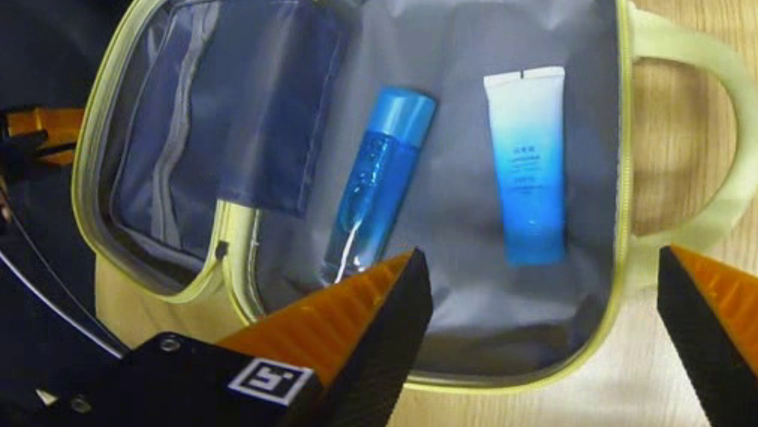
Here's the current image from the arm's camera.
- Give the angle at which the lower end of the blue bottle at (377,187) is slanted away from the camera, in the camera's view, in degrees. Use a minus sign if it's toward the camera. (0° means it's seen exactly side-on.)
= 8
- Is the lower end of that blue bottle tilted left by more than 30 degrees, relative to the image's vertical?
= Nope.
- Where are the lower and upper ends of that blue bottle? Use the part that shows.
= (347,284) and (411,90)
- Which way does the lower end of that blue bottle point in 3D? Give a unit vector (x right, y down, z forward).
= x=-0.29, y=0.94, z=0.19
